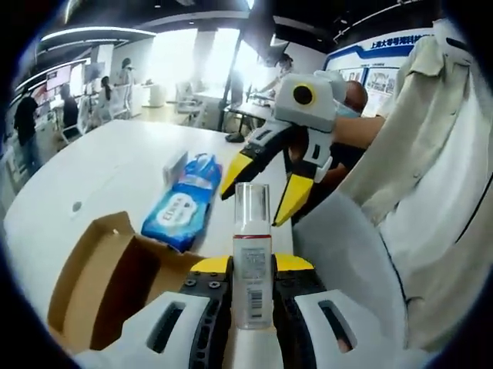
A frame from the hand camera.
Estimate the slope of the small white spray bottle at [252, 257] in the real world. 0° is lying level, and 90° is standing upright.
32°

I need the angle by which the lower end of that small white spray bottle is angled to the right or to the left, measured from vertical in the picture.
To the left by 1°

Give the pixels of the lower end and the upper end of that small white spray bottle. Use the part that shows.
[251, 328] and [253, 183]

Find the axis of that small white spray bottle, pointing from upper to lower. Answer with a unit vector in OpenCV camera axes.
(-0.03, 0.93, -0.36)

